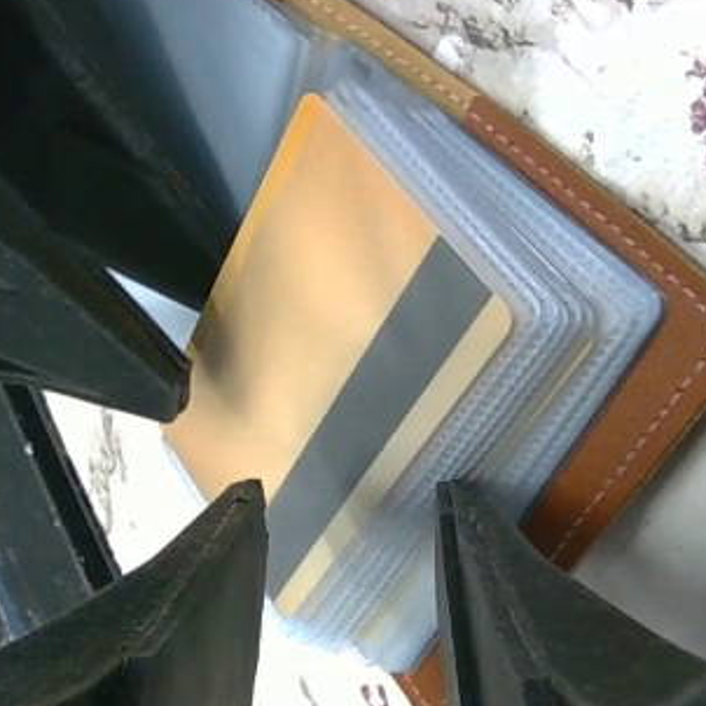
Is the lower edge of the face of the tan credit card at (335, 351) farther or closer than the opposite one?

farther

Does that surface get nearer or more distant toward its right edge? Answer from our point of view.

nearer

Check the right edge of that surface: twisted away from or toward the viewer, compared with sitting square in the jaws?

toward the viewer

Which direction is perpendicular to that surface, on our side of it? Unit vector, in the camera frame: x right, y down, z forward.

x=-0.72, y=0.17, z=-0.67

